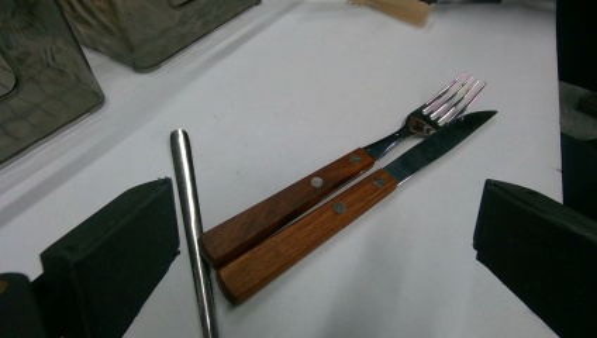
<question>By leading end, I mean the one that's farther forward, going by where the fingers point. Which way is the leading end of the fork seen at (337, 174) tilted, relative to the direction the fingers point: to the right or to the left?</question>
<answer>To the right.</answer>
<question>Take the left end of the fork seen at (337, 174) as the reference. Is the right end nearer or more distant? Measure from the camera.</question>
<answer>More distant.</answer>
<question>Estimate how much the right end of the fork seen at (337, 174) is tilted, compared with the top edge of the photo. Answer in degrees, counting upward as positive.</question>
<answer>32</answer>
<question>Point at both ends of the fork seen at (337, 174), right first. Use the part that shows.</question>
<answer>(484, 83) and (204, 257)</answer>
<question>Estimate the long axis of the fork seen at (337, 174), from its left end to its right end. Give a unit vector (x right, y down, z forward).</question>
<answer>[0.76, -0.43, 0.49]</answer>
